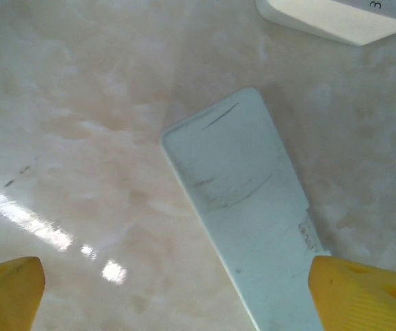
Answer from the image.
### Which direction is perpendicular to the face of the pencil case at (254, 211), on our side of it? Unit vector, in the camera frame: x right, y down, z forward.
(0.16, 0.14, -0.98)

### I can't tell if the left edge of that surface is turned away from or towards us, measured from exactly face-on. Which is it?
Towards

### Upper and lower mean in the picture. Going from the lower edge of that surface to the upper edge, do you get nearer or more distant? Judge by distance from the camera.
Nearer

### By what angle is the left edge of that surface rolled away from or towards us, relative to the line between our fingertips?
Towards by 4°

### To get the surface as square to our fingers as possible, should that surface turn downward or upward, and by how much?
Turn it down by 17°

